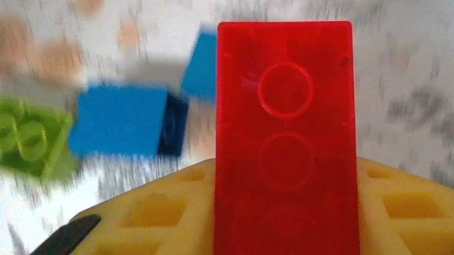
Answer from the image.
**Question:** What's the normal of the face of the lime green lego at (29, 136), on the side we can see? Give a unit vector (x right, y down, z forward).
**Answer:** (-0.24, -0.12, -0.96)

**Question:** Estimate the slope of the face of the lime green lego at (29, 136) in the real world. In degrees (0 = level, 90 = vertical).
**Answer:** 2°

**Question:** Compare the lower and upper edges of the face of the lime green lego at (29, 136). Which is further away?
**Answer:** the upper edge

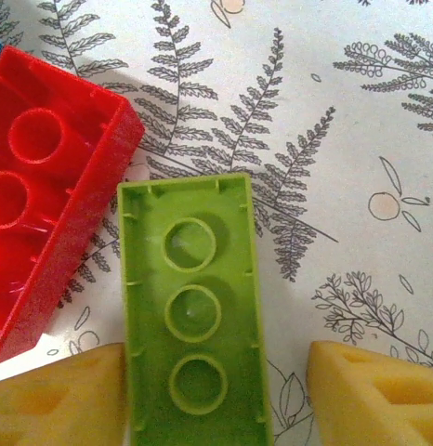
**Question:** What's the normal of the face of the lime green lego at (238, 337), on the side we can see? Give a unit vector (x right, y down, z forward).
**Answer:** (-0.04, -0.09, -1.00)

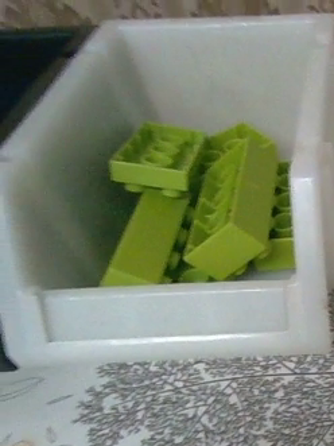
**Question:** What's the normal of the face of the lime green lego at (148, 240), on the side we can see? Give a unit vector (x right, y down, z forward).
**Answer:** (0.18, -0.66, -0.73)

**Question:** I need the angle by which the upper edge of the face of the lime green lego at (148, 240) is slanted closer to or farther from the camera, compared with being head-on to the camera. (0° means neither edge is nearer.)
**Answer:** 40° farther from the camera

